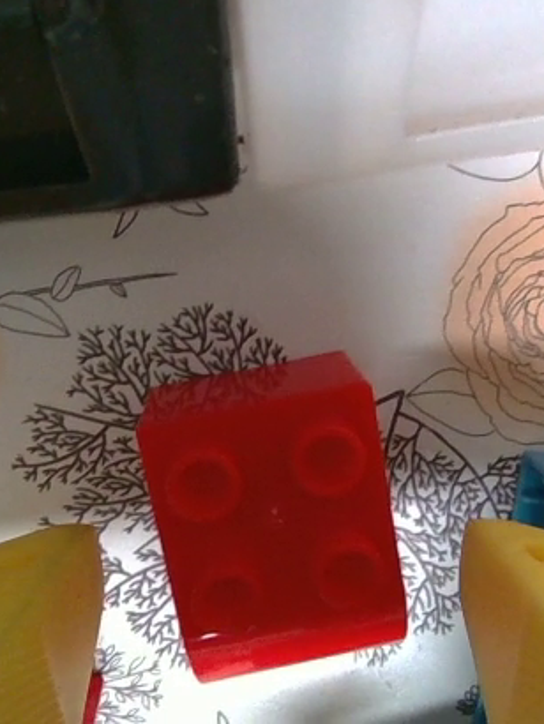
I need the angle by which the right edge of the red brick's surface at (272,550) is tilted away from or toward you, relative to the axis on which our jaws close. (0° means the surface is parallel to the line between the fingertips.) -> away from me by 2 deg
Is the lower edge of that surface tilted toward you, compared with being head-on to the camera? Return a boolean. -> false
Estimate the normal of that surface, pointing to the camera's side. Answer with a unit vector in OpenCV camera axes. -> (0.03, 0.15, -0.99)
